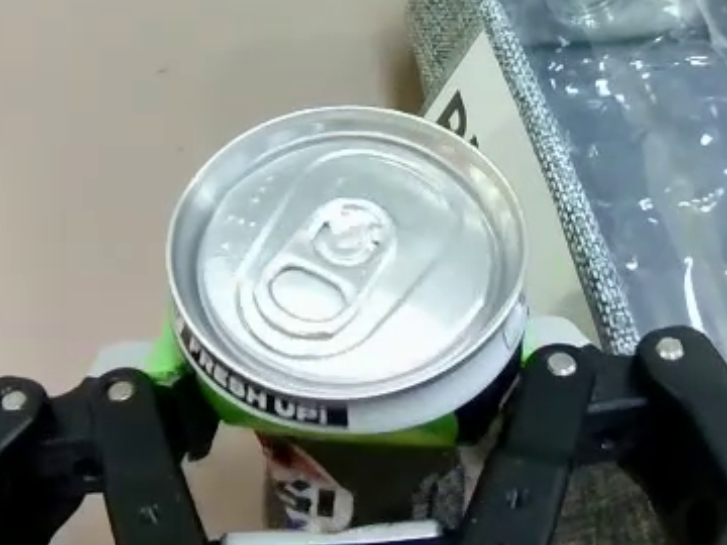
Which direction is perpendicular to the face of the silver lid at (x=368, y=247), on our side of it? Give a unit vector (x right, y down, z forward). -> (0.00, -0.45, -0.89)
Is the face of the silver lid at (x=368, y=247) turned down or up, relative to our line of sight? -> up
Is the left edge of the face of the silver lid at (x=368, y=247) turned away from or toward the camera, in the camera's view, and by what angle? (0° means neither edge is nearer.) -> 0°
